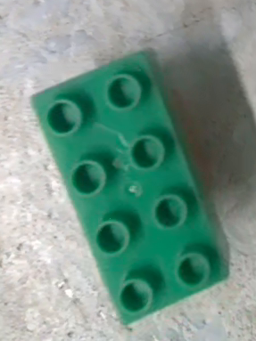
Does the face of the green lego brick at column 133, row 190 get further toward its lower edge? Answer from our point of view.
Yes
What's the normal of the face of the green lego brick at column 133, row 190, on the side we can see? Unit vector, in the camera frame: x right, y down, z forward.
(-0.13, 0.24, -0.96)
